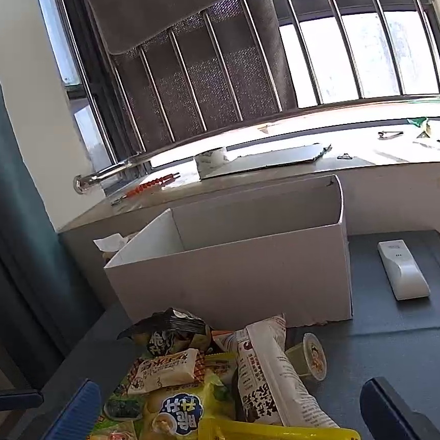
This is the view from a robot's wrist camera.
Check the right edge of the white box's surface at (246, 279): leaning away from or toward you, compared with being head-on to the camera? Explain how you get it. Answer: Normal (right, down, forward): [-0.19, 0.37, -0.91]
Result: Toward
